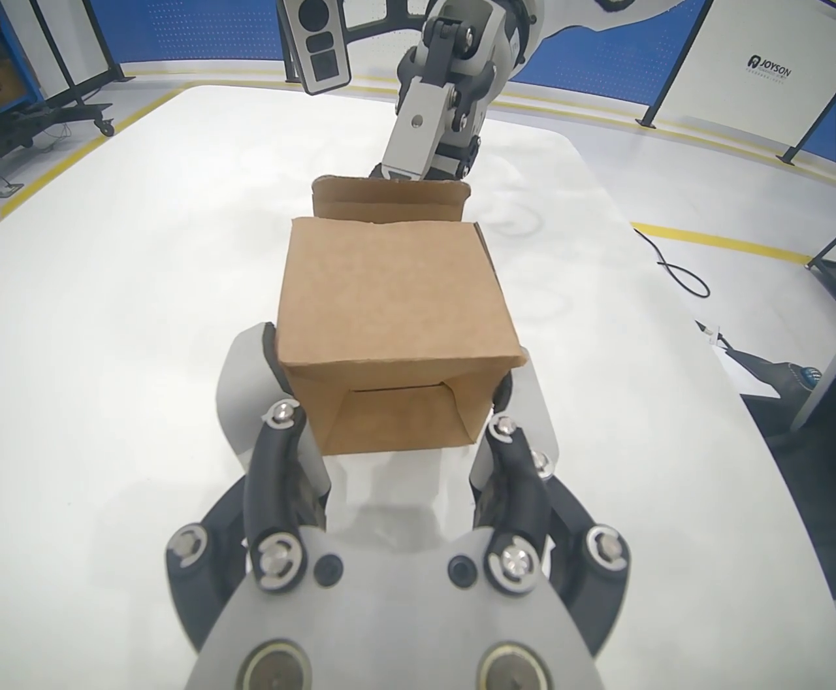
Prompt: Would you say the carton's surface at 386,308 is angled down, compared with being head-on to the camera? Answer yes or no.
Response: No.

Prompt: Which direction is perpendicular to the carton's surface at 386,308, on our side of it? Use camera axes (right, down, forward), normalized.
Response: (0.07, -0.62, -0.78)

